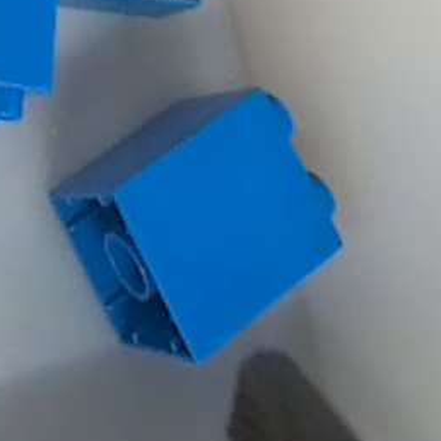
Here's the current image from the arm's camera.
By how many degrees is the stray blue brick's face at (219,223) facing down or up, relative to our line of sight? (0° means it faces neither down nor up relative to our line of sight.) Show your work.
Normal (right, down, forward): (0.50, 0.00, -0.87)
Result: 0 deg
